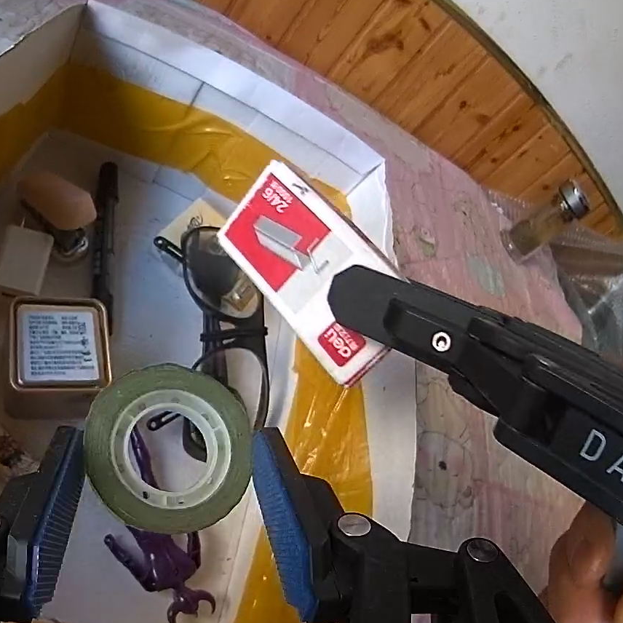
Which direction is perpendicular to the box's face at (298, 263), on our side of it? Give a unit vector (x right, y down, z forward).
(-0.34, 0.06, -0.94)
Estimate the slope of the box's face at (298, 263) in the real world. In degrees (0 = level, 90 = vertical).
67 deg
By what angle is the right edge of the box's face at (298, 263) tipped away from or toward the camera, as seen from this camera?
Toward by 22 deg
